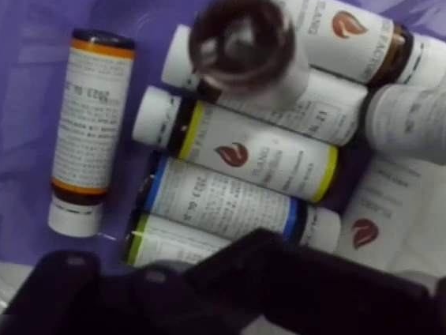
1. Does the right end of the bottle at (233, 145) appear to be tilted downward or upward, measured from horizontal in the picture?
Down.
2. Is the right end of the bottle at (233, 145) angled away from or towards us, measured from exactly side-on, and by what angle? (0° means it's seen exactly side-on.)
Away by 4°.
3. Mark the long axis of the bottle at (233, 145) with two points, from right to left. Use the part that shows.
(332, 181) and (138, 111)
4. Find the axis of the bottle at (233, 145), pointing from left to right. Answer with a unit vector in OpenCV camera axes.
x=0.94, y=0.34, z=0.07
